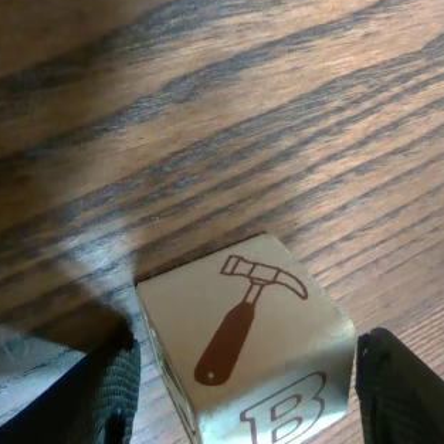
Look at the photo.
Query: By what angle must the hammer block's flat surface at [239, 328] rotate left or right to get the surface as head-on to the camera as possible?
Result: Turn it 7 deg right
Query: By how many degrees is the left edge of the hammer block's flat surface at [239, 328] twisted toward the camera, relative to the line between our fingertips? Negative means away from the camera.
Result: -5
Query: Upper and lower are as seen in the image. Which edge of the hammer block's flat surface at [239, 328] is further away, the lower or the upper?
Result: Upper
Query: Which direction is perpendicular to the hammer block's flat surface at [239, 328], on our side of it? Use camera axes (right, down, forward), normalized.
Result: (-0.11, -0.80, -0.59)
